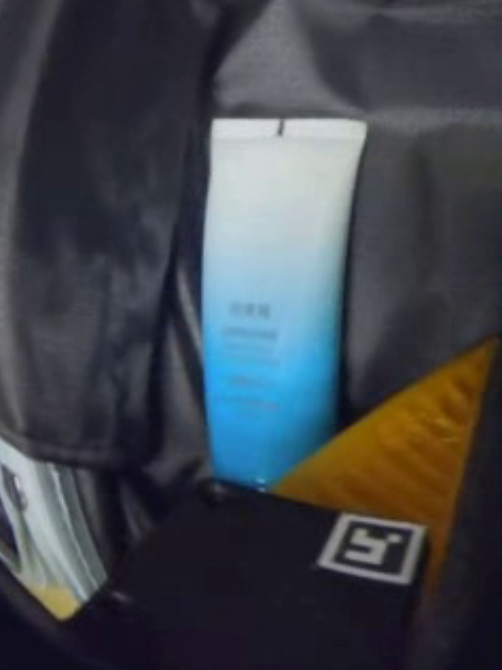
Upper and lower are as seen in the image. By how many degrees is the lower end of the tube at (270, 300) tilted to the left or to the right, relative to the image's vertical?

To the left by 3 degrees.

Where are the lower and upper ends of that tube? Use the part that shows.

(274, 488) and (291, 109)

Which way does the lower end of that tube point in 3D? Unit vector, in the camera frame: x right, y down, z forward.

[-0.08, 1.00, -0.02]

